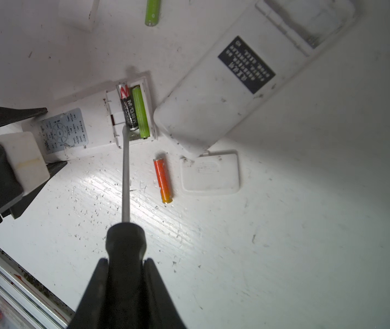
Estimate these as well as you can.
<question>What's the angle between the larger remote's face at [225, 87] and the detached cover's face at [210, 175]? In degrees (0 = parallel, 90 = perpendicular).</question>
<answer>2°</answer>
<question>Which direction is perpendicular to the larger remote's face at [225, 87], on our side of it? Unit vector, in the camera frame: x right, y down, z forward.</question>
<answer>x=-0.01, y=0.22, z=-0.98</answer>
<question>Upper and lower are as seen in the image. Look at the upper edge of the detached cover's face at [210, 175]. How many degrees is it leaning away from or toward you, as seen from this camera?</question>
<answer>toward by 14°</answer>
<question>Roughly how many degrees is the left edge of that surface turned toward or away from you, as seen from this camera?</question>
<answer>toward by 5°</answer>
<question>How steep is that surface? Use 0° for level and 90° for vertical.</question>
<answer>1°</answer>
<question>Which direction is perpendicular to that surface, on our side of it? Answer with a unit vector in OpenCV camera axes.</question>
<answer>x=0.01, y=0.20, z=-0.98</answer>
